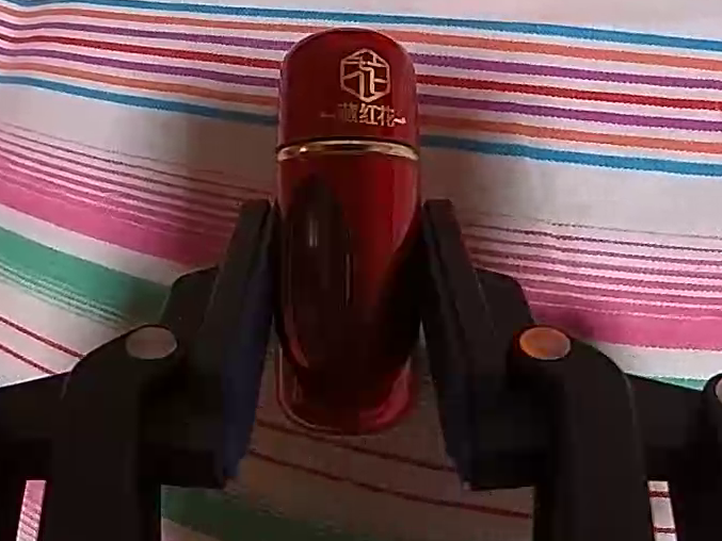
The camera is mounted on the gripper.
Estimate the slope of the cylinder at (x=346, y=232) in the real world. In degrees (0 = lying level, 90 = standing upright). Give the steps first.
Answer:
Ends: upper (x=350, y=29); lower (x=341, y=433)
Axis, lower to upper (right, down, forward): x=0.02, y=-1.00, z=0.03
Up: x=-0.27, y=-0.13, z=-0.95
Result: 6°
